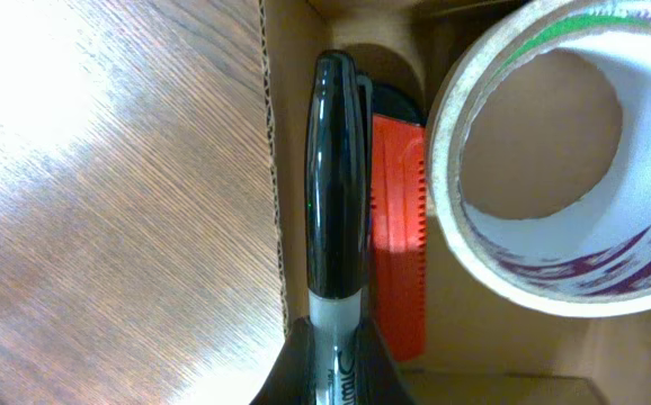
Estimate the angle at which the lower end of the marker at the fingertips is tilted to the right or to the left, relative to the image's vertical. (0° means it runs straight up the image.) 0°
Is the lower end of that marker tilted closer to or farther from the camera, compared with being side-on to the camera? farther
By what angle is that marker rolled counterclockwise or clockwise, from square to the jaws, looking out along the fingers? 0°
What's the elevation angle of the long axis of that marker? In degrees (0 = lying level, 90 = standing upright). 10°
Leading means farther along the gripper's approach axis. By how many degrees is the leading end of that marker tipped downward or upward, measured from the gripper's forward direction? up by 74°
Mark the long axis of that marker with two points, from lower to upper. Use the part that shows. (335, 404) and (337, 52)
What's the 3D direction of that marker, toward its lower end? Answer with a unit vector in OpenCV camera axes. x=0.00, y=0.99, z=0.16
